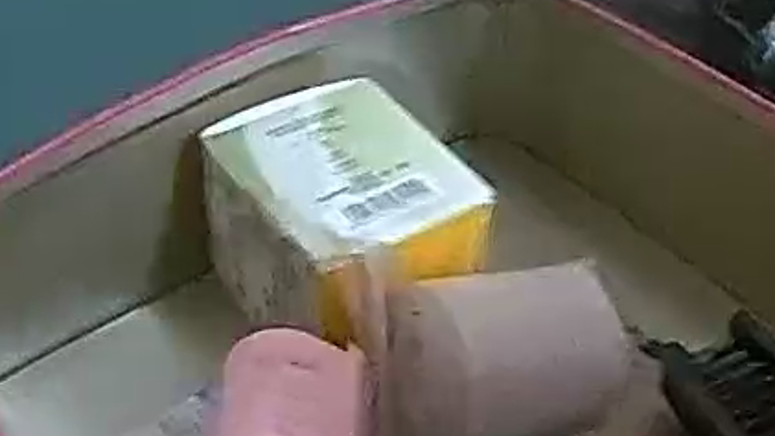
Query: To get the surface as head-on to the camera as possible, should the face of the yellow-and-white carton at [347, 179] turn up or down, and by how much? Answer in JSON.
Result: {"turn": "down", "degrees": 49}
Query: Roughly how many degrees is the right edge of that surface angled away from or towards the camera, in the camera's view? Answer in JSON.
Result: {"direction": "away", "degrees": 1}
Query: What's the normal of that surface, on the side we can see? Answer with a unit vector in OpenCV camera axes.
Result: (0.03, -0.73, -0.68)
